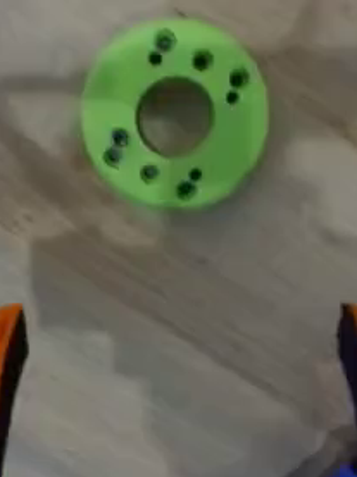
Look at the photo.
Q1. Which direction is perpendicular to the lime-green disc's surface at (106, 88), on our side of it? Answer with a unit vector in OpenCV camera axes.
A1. [0.06, 0.19, -0.98]

